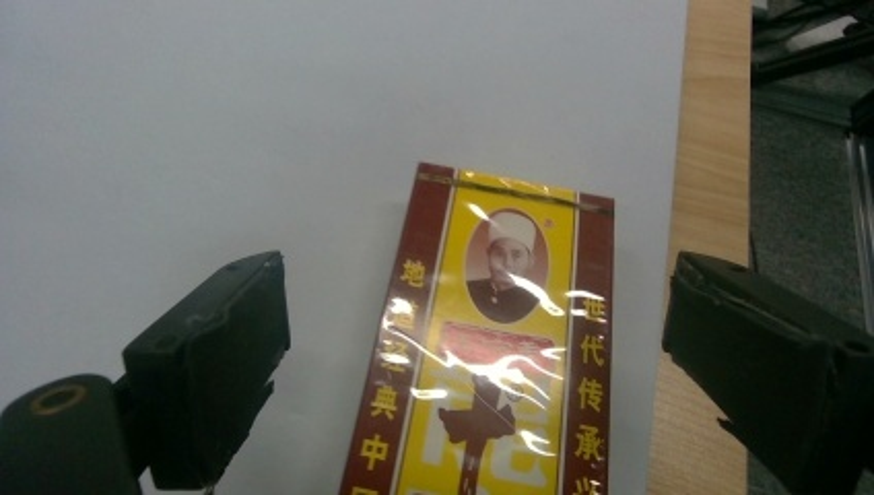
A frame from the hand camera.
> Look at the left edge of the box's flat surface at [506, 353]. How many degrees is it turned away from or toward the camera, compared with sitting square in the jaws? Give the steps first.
Normal (right, down, forward): [0.06, -0.41, -0.91]
Line between the fingertips: [1.00, 0.01, 0.01]
Result: Toward by 3°.
